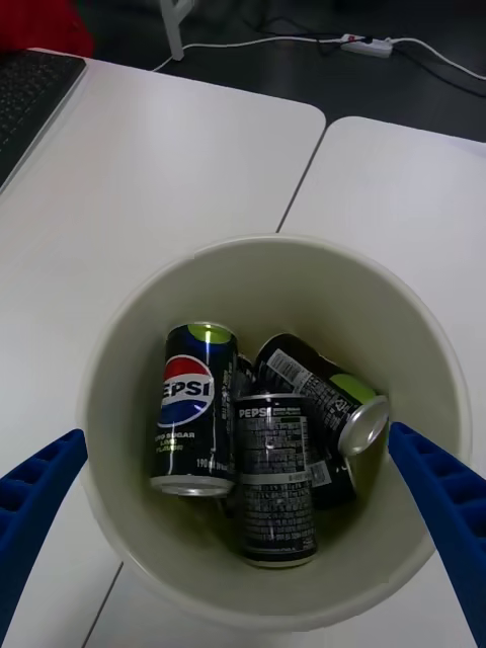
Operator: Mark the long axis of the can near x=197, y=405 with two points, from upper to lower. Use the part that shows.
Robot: x=203, y=322 and x=190, y=496
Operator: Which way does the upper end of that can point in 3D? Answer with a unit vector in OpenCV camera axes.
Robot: [0.02, -0.88, 0.47]
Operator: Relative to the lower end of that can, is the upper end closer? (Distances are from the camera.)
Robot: No
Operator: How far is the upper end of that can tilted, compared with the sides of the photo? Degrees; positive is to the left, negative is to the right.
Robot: -4
